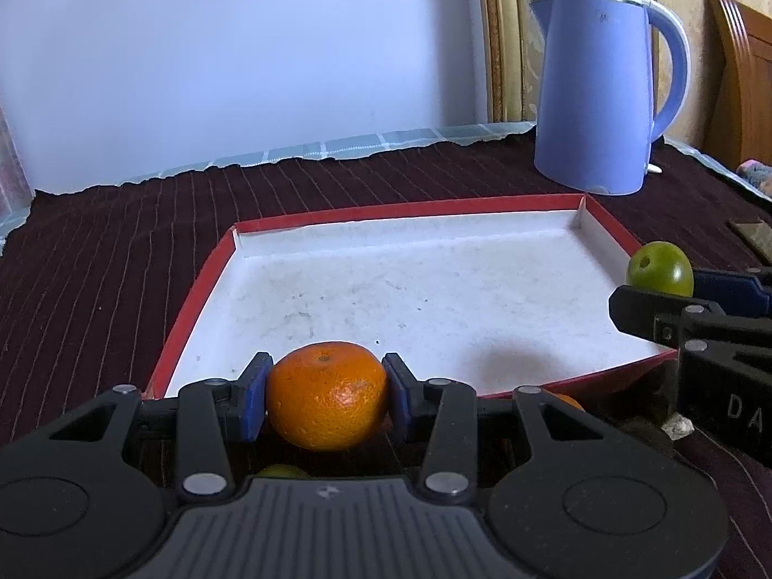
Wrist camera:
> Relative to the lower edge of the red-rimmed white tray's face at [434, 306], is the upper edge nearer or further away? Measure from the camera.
Further away
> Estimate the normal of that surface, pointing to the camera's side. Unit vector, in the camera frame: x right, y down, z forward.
(-0.05, -0.78, -0.63)
